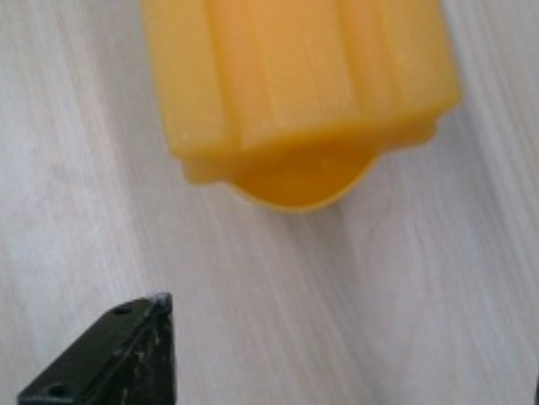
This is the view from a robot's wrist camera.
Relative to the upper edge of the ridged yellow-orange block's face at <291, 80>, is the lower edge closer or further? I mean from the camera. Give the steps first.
Normal (right, down, forward): (-0.03, -0.25, -0.97)
Result: closer
